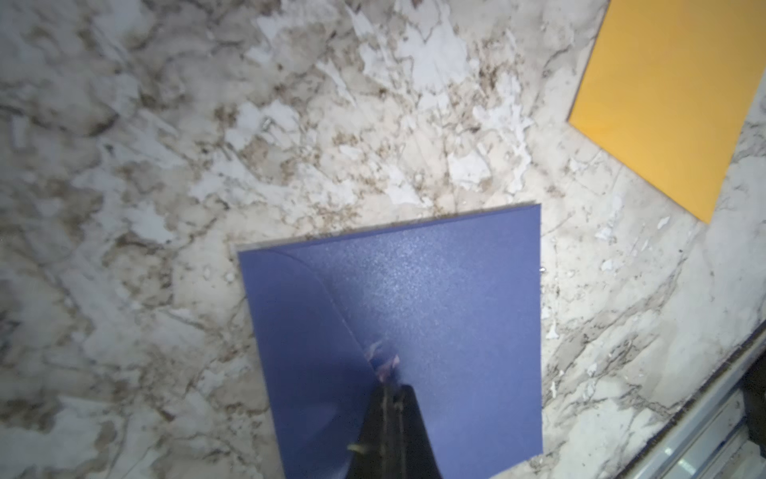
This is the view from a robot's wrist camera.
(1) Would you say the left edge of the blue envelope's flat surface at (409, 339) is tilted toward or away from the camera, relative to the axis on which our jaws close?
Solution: toward
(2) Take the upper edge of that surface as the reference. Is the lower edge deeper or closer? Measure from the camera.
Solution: deeper
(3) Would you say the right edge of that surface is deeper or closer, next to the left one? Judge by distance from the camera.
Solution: deeper
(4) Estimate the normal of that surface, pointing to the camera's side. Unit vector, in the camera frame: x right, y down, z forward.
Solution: x=0.28, y=0.12, z=-0.95
